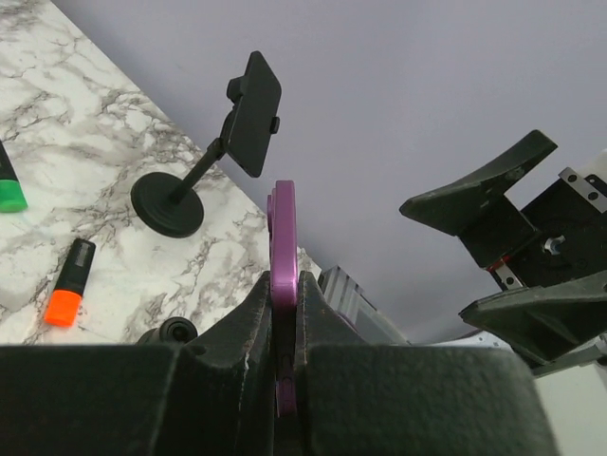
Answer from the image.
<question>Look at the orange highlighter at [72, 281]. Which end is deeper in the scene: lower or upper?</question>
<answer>Upper</answer>
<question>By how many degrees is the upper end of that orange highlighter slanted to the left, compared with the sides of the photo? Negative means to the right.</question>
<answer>-18</answer>
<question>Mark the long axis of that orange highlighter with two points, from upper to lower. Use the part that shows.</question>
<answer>[85, 240] and [57, 325]</answer>
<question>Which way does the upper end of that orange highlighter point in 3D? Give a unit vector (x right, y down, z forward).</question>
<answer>(-0.13, -0.74, 0.66)</answer>
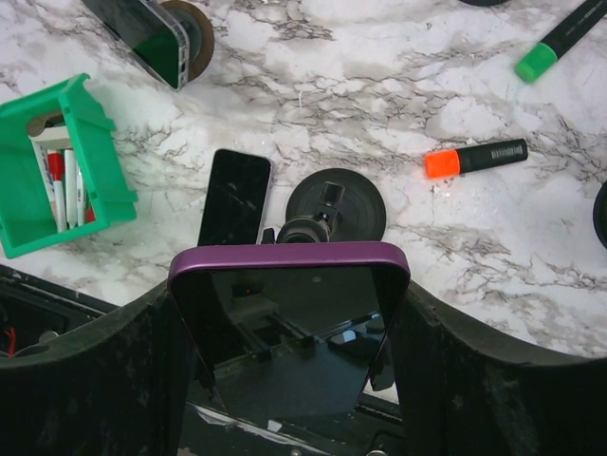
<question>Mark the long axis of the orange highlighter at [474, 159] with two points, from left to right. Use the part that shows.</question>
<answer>[425, 168] and [527, 148]</answer>
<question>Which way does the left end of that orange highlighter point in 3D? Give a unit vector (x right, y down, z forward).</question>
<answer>(-0.98, 0.18, 0.08)</answer>
